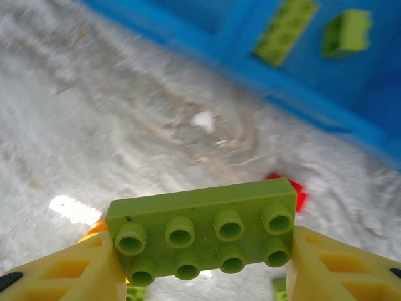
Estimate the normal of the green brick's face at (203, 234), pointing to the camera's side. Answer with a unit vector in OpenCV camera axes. x=0.05, y=0.33, z=-0.94
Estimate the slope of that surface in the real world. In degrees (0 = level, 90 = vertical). 13°
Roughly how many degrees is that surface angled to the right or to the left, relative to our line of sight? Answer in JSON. {"direction": "right", "degrees": 5}
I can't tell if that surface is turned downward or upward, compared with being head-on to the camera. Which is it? down
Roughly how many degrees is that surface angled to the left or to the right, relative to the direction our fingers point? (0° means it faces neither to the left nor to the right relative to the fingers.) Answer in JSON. {"direction": "right", "degrees": 3}
